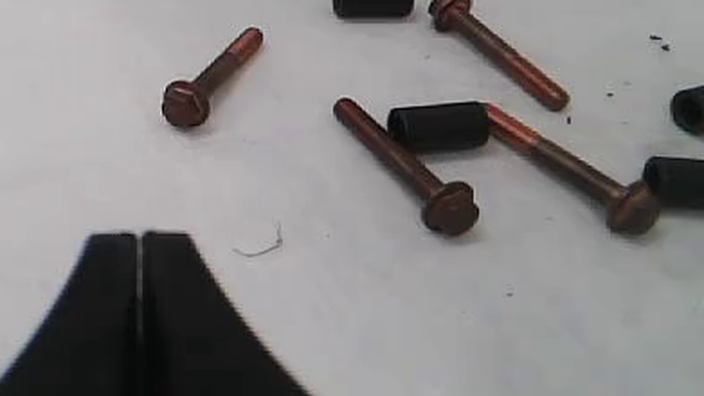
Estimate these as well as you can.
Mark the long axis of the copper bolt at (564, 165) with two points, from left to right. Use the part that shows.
(481, 112) and (654, 223)
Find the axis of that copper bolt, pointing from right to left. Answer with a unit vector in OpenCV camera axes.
x=-0.65, y=-0.56, z=0.51
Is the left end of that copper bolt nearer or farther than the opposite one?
Farther.
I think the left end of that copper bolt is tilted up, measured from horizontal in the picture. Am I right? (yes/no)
Yes.
